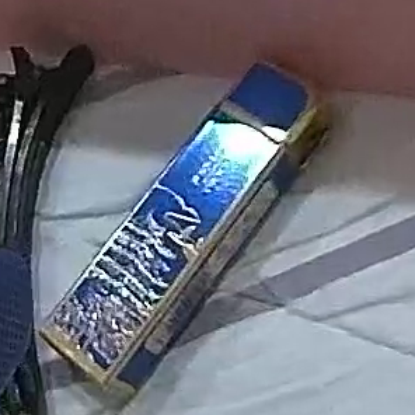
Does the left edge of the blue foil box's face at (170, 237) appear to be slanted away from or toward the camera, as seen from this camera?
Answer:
Away
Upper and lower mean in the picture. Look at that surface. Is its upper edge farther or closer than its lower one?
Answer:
Farther
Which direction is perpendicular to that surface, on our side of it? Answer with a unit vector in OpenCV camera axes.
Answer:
(-0.26, -0.34, -0.90)
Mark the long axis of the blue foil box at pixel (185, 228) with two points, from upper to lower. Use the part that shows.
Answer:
(294, 78) and (77, 376)
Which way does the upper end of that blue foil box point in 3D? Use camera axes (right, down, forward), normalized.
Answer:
(0.59, -0.80, 0.12)
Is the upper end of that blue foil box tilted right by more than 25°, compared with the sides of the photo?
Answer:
Yes
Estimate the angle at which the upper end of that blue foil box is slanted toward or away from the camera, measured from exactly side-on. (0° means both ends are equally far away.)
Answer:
Away by 5°
